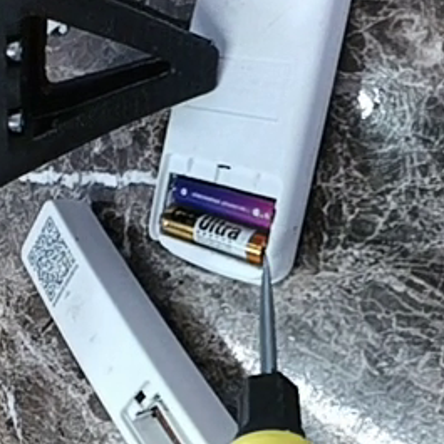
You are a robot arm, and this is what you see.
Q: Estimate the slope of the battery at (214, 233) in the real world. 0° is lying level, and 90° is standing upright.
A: 0 degrees
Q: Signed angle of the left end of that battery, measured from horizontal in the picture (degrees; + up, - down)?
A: 18
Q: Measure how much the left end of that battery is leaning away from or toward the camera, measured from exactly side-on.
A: Away by 38 degrees
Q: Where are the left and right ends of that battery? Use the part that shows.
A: (161, 216) and (266, 249)
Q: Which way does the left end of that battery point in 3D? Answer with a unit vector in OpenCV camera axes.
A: (-0.76, -0.23, 0.60)
